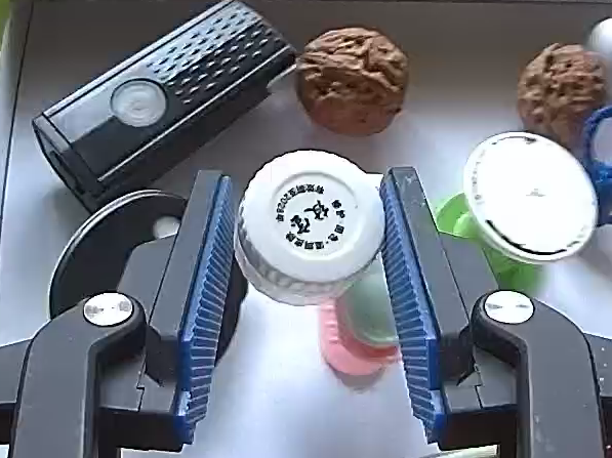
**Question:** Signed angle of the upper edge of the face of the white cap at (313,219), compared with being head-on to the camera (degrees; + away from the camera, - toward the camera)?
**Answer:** 17

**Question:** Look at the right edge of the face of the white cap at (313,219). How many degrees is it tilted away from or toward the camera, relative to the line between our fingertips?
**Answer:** Away by 3°

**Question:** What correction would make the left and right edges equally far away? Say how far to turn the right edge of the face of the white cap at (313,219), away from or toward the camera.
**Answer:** Turn it toward the camera by 5°

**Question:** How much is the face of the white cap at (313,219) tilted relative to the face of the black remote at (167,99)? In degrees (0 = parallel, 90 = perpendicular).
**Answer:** 9°

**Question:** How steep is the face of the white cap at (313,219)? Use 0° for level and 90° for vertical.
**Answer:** 9°

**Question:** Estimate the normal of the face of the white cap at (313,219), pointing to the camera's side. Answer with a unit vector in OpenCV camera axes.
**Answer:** x=0.08, y=-0.27, z=-0.96

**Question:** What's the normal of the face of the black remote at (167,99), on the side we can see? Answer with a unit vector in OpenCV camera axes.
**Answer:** x=0.22, y=-0.32, z=-0.92

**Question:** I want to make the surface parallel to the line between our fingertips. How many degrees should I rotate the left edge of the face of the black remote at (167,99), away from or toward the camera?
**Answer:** Turn it away from the camera by 12°

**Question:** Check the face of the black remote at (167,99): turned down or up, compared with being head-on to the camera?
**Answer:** Up

